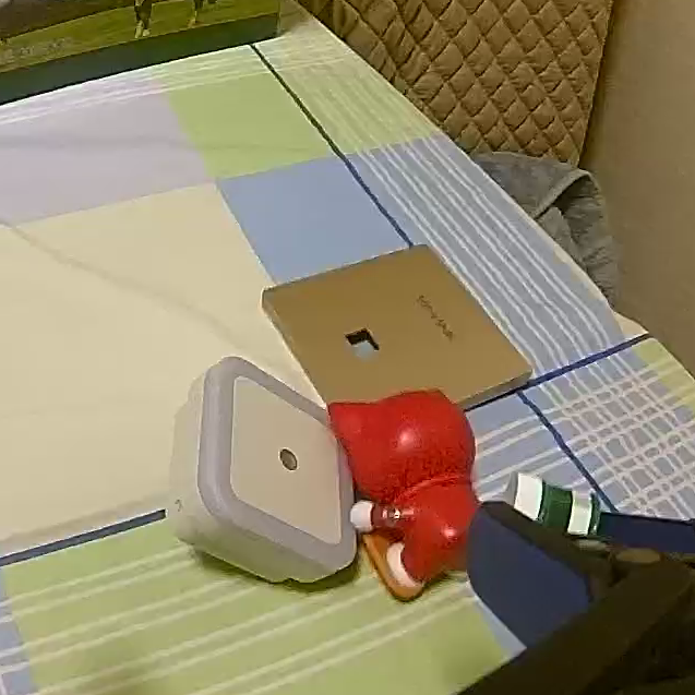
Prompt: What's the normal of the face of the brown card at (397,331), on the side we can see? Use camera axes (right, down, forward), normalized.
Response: (0.16, -0.67, -0.73)

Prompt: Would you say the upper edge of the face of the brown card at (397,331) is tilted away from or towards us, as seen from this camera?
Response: away

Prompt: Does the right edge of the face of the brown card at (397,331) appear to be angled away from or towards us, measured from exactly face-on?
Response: away

